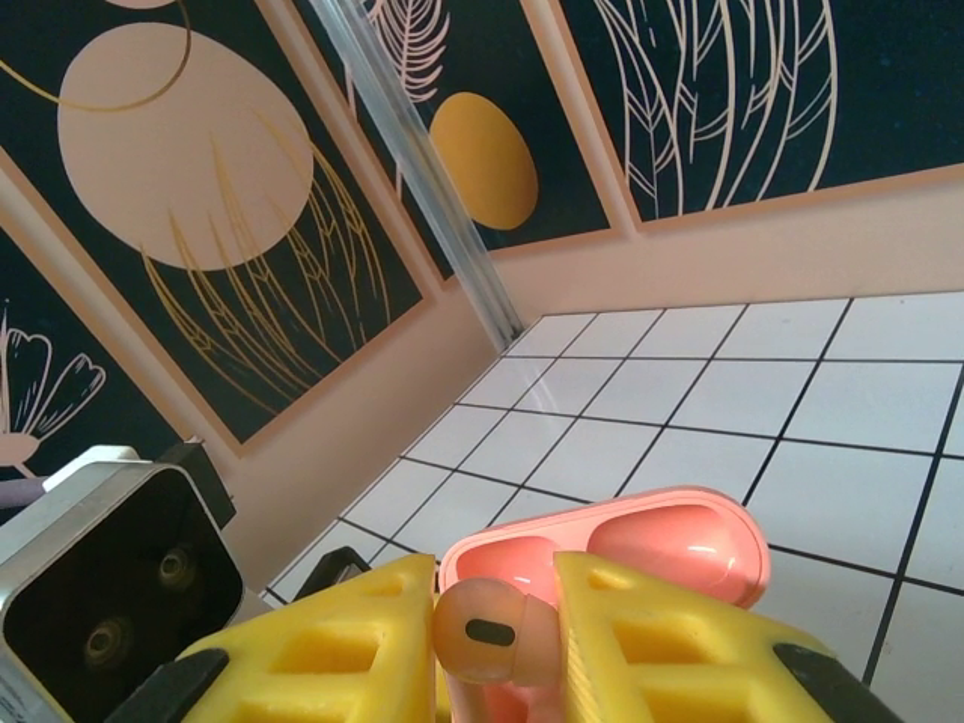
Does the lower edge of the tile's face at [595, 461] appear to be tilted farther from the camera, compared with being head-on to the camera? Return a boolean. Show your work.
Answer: Normal (right, down, forward): [-0.44, -0.80, -0.40]
Result: False
